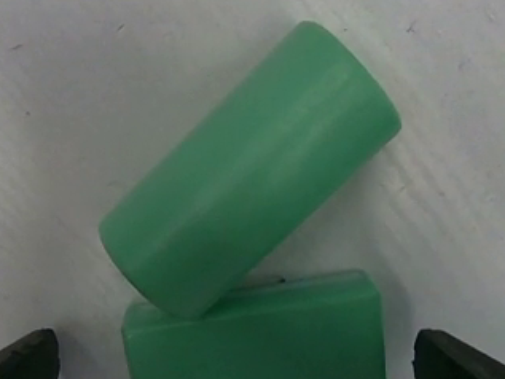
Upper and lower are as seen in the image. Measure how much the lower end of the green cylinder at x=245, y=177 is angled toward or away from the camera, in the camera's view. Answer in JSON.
{"direction": "away", "degrees": 4}
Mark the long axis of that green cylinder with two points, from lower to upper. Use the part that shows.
x=138, y=290 and x=357, y=59
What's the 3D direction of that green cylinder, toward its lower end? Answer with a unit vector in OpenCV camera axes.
x=-0.69, y=0.72, z=0.08
